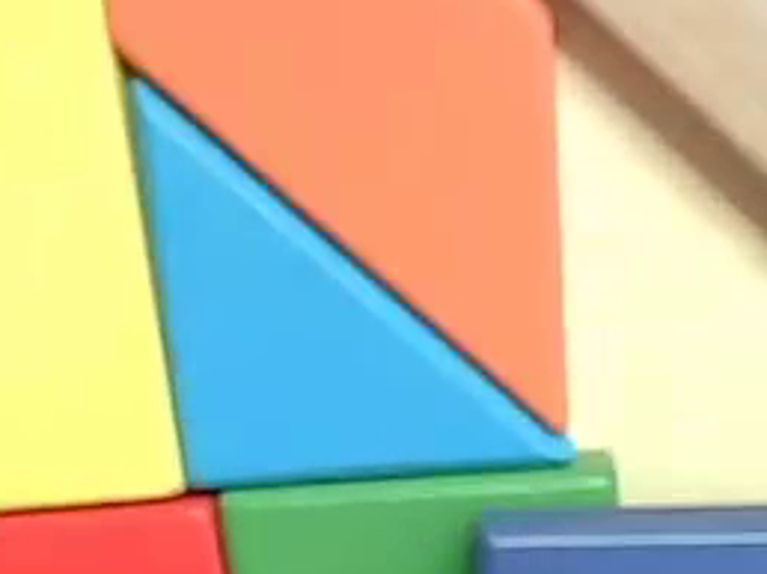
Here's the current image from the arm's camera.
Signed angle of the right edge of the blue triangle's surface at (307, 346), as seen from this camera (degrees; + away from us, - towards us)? -9
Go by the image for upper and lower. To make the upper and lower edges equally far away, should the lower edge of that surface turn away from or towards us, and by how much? Turn it towards us by 7 degrees.
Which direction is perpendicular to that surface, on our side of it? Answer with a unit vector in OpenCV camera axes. (-0.11, 0.07, -0.99)
